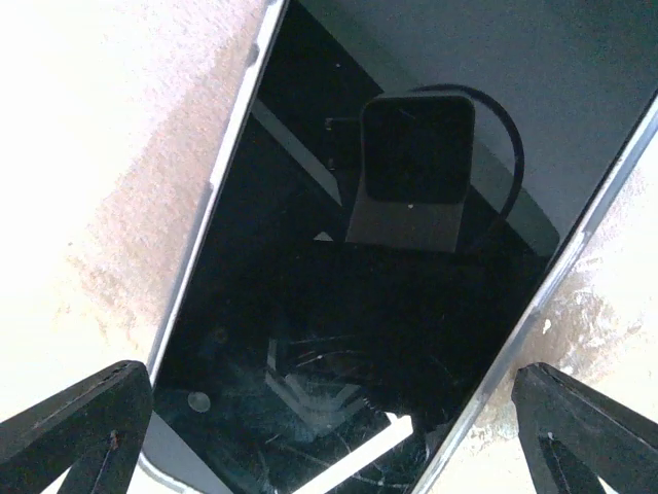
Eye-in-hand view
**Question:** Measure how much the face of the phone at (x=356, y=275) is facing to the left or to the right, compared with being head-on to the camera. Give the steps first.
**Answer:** Normal (right, down, forward): x=-0.14, y=0.21, z=-0.97
Result: left by 5 degrees

